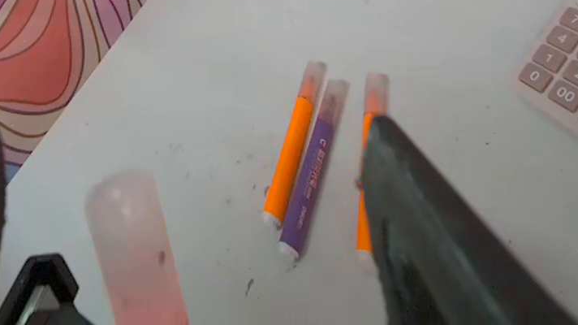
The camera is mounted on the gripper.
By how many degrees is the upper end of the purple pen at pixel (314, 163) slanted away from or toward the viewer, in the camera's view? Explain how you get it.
Ends: upper (339, 79); lower (287, 257)
Axis, lower to upper (right, down, forward): [0.36, -0.83, 0.42]
Result: 26 degrees away

